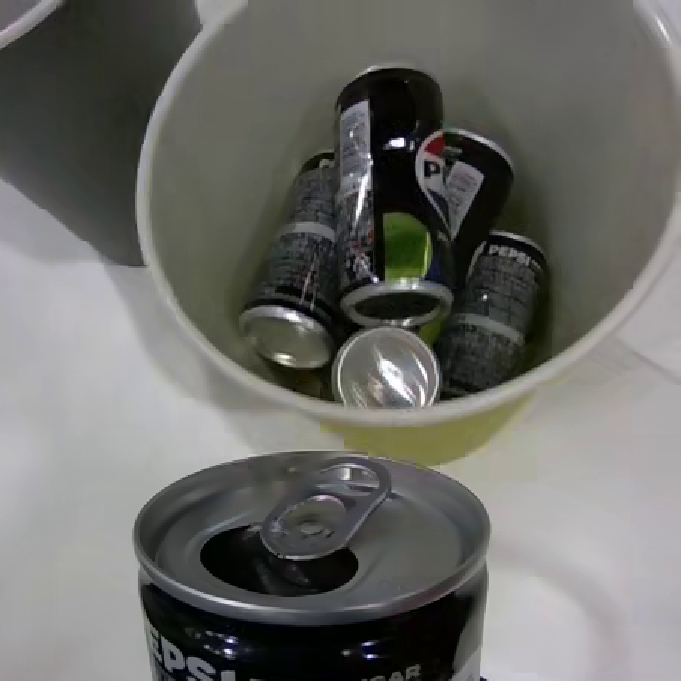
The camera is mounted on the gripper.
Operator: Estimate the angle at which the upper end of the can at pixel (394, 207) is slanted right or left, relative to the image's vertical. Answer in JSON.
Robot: {"direction": "left", "degrees": 1}
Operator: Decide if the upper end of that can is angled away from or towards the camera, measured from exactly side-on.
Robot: Away.
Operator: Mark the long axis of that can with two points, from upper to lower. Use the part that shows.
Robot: (392, 66) and (397, 327)
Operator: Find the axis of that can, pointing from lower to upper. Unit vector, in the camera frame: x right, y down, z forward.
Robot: (-0.02, -0.97, 0.26)
